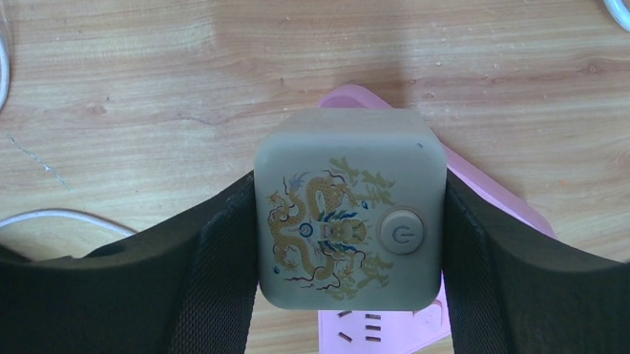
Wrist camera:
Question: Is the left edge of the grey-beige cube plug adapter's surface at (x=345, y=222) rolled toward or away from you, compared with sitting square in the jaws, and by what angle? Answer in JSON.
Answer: {"direction": "away", "degrees": 1}

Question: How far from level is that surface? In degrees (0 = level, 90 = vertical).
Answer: 4 deg

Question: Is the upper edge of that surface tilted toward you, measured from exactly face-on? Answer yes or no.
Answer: Yes

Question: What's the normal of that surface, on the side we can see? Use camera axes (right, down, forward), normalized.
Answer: (-0.15, 0.30, -0.94)

